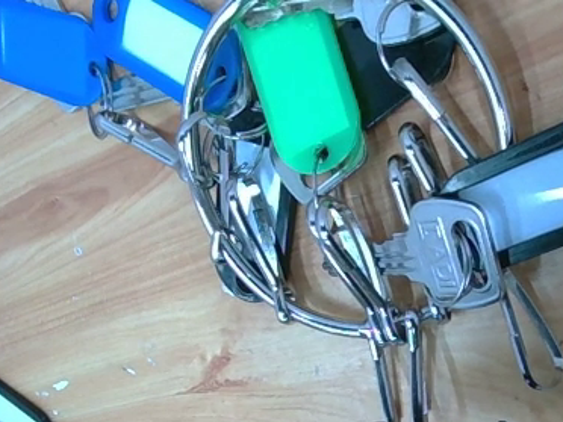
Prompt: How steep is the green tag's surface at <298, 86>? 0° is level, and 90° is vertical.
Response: 19 deg

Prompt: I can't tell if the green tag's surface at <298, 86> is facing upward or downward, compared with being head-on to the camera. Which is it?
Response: up

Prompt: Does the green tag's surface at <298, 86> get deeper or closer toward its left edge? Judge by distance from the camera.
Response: deeper

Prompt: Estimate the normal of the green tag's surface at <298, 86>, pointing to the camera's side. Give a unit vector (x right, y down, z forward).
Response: x=-0.40, y=-0.08, z=-0.91

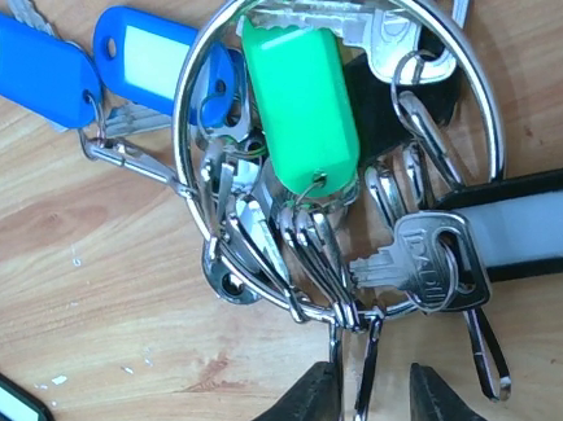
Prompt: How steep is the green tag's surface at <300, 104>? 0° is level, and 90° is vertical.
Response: 12 deg

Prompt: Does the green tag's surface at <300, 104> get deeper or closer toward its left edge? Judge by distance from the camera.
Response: deeper

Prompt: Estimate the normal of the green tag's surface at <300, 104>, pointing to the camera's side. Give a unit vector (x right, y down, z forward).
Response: x=-0.38, y=0.06, z=-0.92

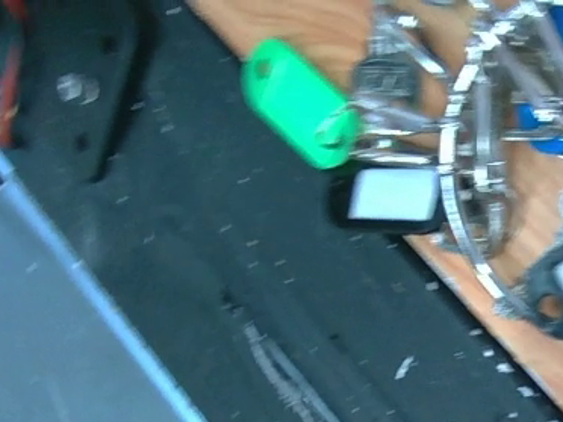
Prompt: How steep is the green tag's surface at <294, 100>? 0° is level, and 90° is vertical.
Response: 9 deg

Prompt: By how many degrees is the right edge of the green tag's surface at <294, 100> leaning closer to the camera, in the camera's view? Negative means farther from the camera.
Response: 48

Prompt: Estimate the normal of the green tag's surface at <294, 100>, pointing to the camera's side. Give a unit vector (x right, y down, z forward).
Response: x=-0.75, y=-0.10, z=-0.65

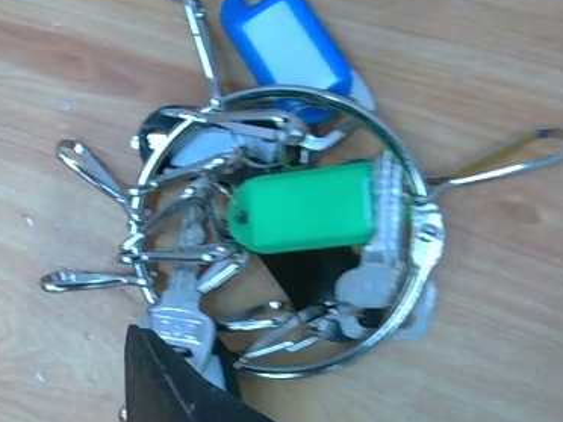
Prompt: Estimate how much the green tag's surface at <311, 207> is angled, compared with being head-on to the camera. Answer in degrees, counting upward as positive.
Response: 4

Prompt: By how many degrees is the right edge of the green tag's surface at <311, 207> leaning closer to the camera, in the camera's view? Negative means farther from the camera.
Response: -8

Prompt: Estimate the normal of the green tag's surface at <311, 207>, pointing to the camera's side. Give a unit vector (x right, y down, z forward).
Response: x=0.11, y=-0.06, z=-0.99

